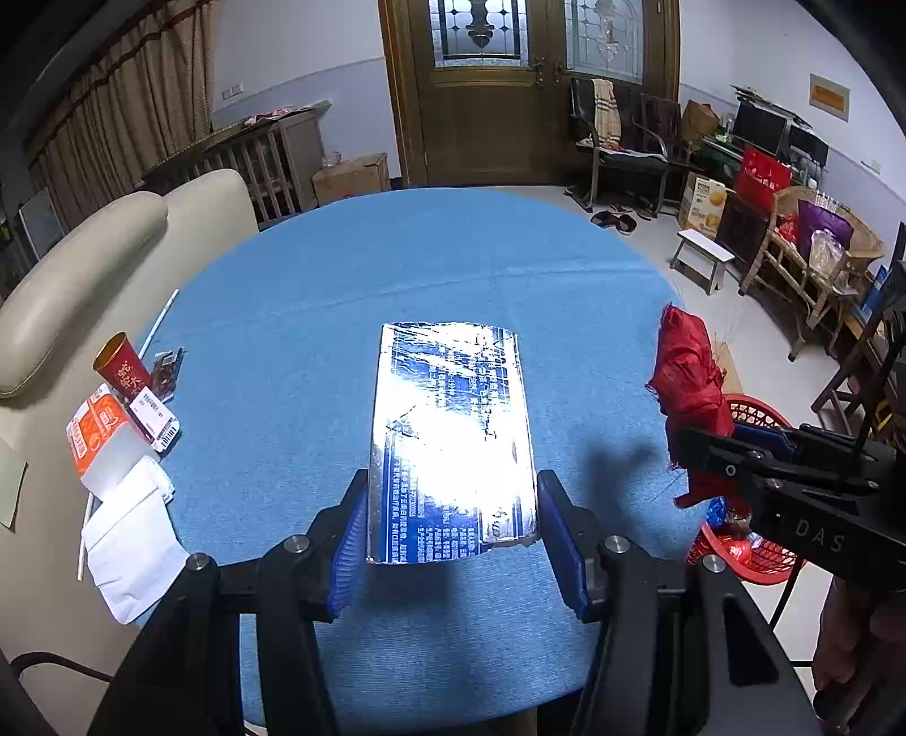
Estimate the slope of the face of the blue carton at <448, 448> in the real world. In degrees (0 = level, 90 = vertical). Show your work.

Normal (right, down, forward): (0.11, -0.53, -0.84)
Up: (-0.07, -0.68, -0.73)
Result: 15 deg

